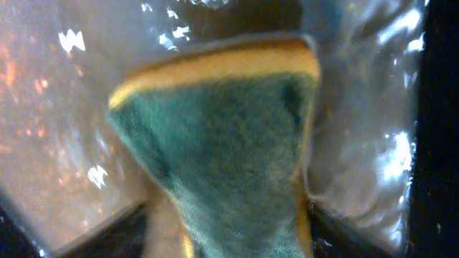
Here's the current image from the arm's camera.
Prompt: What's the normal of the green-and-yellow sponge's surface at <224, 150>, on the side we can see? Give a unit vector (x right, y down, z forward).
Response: [-0.08, 0.37, -0.92]

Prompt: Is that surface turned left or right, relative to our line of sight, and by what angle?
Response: 6 degrees left.

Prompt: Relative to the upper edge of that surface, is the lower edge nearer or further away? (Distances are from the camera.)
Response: Further away.

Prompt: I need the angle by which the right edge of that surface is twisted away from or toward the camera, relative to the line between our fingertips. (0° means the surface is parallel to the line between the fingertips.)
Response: 5 degrees toward the camera.

